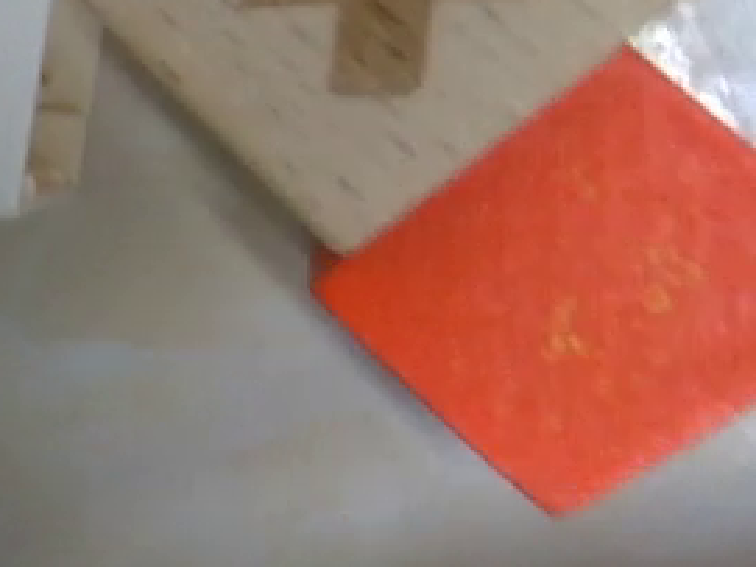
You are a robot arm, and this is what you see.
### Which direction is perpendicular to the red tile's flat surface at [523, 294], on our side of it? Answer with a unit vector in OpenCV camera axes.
[0.07, 0.23, -0.97]

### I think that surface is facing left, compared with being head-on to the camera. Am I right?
Nope.

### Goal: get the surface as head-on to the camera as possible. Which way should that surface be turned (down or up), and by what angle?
Turn it 14 degrees up.

